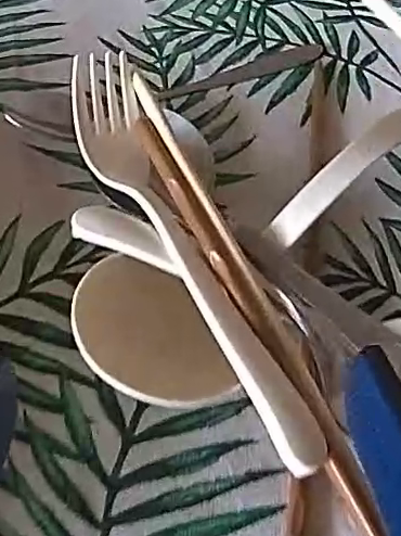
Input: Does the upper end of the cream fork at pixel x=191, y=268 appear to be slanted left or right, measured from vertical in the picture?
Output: left
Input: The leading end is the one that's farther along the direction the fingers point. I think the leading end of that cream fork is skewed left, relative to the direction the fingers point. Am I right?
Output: yes
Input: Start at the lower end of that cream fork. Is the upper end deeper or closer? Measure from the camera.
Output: deeper
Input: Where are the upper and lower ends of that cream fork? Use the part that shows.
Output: x=61, y=66 and x=323, y=467
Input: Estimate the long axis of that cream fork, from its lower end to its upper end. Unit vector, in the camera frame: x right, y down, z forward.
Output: (-0.50, -0.76, 0.42)
